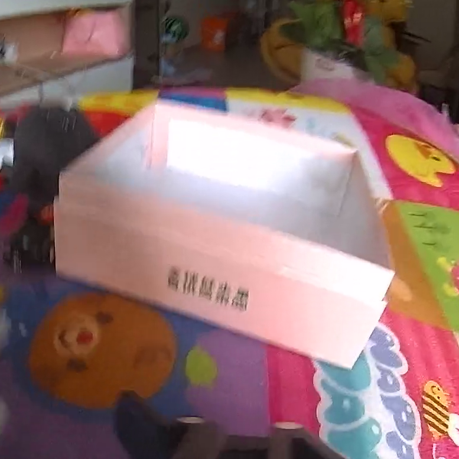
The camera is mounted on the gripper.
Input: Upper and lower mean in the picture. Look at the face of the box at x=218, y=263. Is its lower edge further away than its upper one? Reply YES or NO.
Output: YES
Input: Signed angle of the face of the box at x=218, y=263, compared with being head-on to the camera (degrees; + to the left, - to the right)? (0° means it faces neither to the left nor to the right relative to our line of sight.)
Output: 12
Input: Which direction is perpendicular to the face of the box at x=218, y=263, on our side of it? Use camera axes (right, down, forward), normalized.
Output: [-0.15, 0.41, -0.90]
